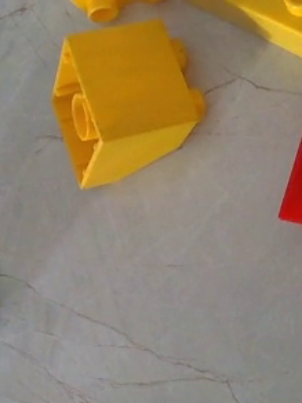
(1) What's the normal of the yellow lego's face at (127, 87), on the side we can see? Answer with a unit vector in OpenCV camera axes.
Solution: (0.30, -0.33, -0.89)
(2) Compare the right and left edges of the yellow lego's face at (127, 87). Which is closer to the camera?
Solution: left
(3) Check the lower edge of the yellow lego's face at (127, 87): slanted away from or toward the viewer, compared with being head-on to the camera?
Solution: toward
